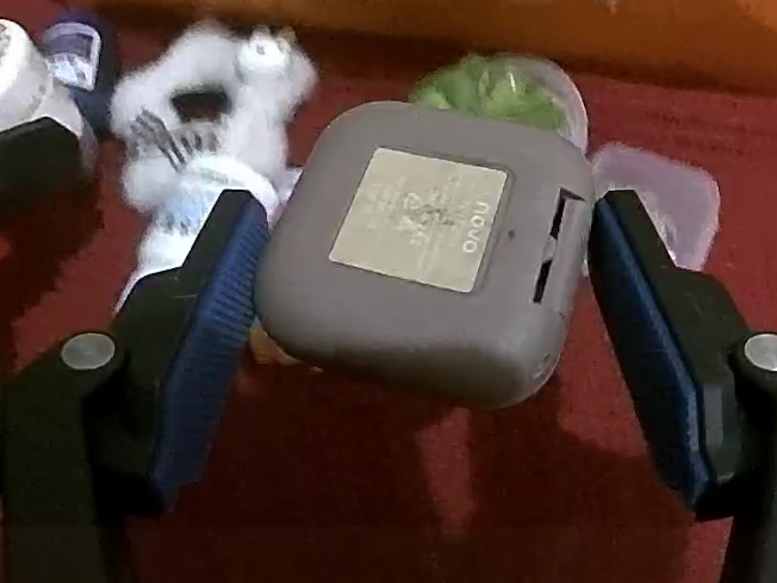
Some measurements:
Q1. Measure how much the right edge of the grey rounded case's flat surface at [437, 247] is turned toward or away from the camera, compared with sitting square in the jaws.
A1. Toward by 7 degrees

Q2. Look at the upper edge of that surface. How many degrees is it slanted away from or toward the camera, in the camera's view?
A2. Away by 29 degrees

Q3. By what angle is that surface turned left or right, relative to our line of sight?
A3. Left by 6 degrees

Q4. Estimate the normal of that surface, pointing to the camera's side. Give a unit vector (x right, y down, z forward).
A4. [-0.15, -0.42, -0.89]

